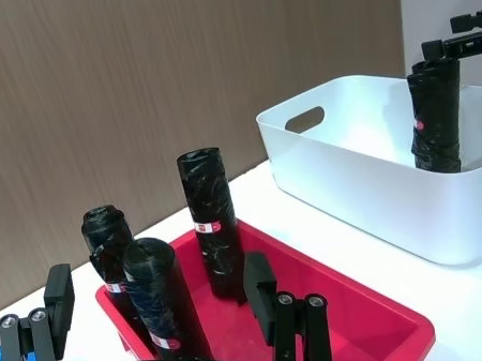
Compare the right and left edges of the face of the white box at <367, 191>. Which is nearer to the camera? right
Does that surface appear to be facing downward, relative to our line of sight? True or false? true
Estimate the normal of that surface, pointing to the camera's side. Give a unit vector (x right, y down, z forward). (-0.79, 0.47, -0.40)
